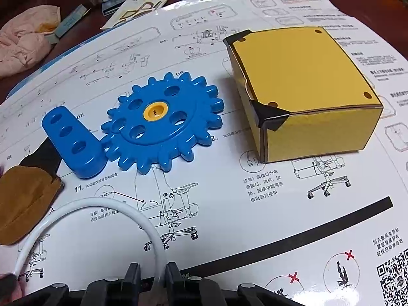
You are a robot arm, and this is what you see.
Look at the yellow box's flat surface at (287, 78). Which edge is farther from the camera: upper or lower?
Upper.
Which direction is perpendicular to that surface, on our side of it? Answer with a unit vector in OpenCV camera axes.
(-0.26, -0.51, -0.82)
